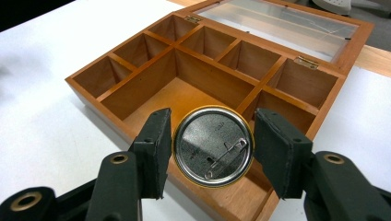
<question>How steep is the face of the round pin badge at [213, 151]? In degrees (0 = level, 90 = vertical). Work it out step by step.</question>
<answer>Normal (right, down, forward): (-0.09, -0.25, -0.96)
Up: (-0.07, -0.61, -0.79)
Result: 23 deg</answer>
